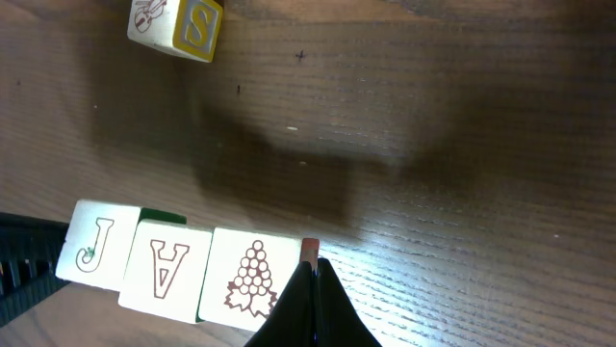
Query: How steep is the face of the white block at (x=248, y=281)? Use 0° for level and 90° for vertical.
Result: 18 degrees.
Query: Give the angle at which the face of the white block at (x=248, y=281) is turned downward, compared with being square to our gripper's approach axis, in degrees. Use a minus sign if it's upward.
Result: -38
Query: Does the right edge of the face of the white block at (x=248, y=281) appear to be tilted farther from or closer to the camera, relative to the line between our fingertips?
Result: Closer.
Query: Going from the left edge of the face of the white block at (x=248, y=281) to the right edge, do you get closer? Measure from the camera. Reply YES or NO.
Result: YES
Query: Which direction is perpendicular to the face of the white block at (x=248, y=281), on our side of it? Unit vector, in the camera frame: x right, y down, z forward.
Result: (-0.21, -0.23, -0.95)
